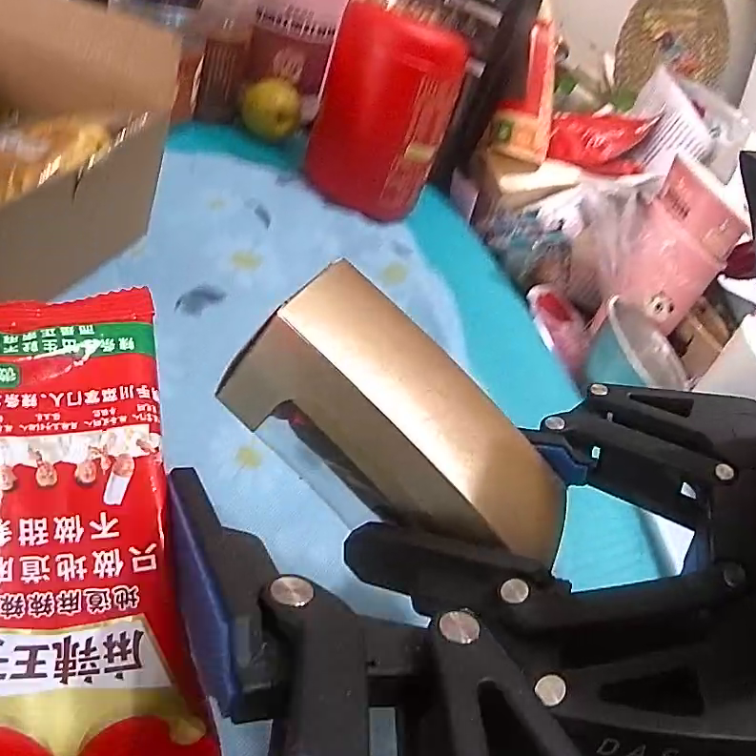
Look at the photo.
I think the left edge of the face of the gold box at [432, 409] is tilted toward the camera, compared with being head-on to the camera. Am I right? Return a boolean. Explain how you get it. Normal (right, down, forward): [0.55, -0.50, -0.67]
Result: True
